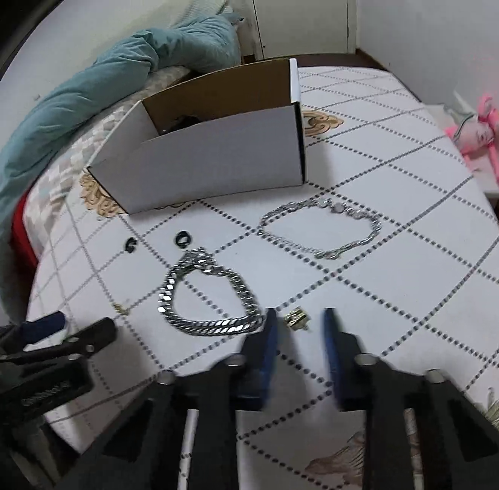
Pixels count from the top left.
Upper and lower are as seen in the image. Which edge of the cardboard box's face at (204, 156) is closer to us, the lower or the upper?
Upper.

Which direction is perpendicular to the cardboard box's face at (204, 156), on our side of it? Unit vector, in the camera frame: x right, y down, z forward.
[-0.05, 0.87, -0.49]

